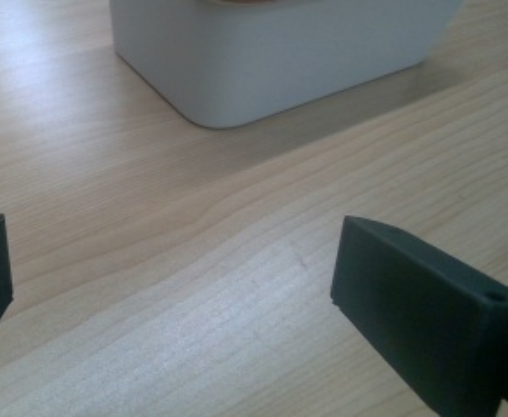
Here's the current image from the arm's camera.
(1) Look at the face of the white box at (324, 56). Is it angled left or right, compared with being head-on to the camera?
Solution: Right
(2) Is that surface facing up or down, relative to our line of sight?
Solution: Down
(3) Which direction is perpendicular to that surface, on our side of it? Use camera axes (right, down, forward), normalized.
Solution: x=0.61, y=0.68, z=-0.40
